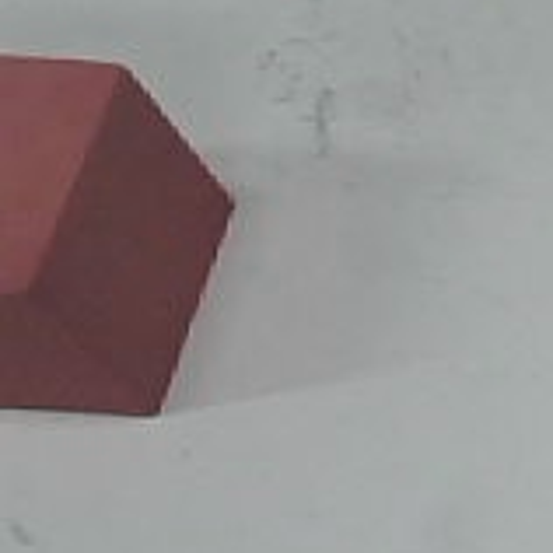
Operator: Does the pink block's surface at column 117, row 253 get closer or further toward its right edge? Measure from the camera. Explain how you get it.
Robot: Normal (right, down, forward): [0.90, 0.06, -0.44]
Result: Further
